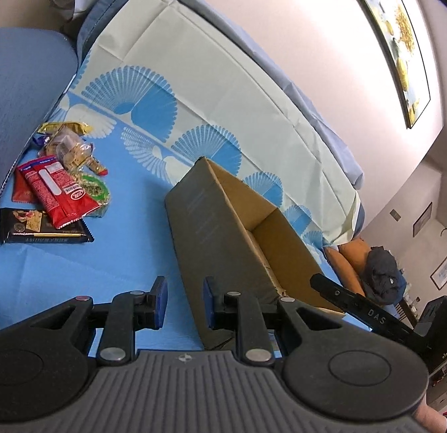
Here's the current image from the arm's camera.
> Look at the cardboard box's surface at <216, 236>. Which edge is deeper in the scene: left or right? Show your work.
Normal (right, down, forward): [-0.67, -0.37, -0.65]
Result: Left
